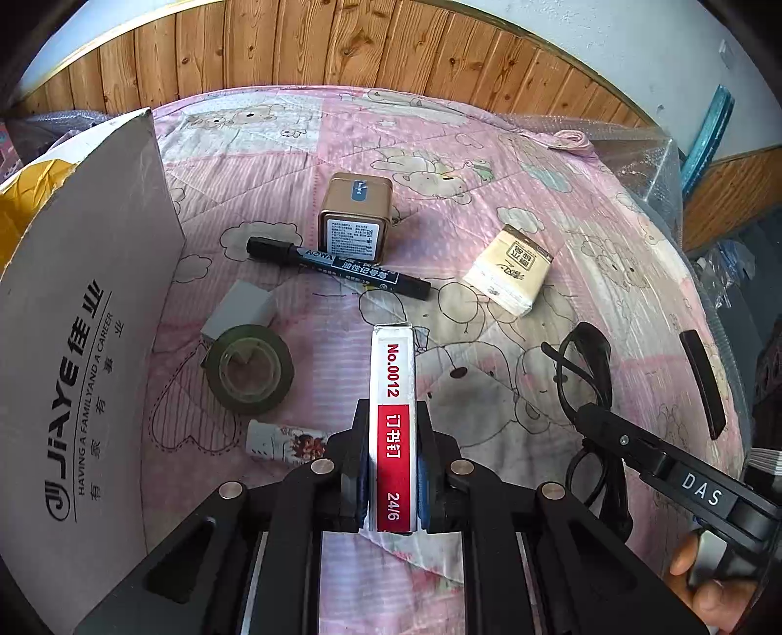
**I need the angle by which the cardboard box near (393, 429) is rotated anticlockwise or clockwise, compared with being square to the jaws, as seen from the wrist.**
1° clockwise

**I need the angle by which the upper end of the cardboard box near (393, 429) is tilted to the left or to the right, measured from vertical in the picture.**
0°

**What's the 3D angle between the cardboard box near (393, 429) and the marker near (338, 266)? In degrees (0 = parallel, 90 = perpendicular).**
78°

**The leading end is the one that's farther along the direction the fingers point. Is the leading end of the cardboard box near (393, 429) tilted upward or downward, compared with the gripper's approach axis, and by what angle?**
51° up

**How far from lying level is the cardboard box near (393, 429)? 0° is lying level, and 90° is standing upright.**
6°

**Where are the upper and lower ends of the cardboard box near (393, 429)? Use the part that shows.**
(394, 325) and (392, 532)

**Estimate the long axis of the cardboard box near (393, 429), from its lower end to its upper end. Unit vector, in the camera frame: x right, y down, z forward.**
(0.01, -0.90, 0.44)

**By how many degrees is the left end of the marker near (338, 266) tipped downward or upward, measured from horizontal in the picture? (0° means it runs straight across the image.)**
15° up

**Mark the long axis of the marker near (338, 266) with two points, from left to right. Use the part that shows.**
(247, 243) and (429, 293)

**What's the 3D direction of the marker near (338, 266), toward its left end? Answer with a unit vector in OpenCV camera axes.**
(-0.96, -0.28, -0.08)

